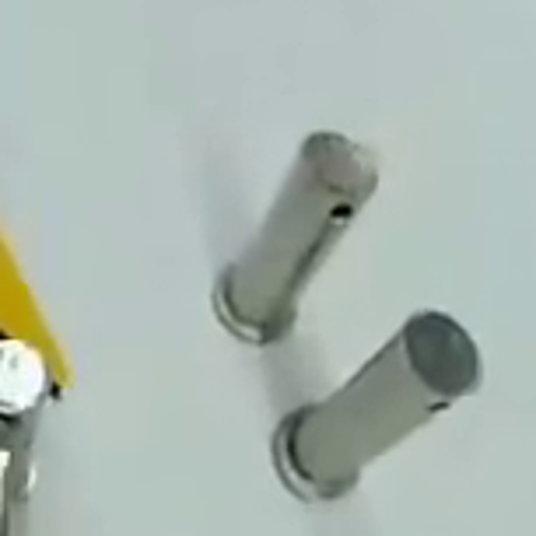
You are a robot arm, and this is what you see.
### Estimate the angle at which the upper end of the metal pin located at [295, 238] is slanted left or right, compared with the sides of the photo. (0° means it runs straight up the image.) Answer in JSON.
{"direction": "right", "degrees": 32}

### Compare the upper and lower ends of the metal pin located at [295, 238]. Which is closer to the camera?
the upper end

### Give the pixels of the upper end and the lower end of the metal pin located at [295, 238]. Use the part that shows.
[353, 142] and [233, 333]

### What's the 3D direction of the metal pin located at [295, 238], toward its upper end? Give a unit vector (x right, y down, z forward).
[0.35, -0.54, -0.77]

